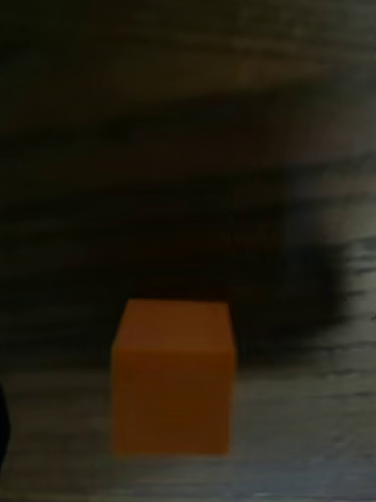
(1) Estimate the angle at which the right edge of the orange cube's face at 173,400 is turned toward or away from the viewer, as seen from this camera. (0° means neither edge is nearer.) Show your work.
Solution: Normal (right, down, forward): [-0.03, 0.24, -0.97]
Result: 3 degrees toward.
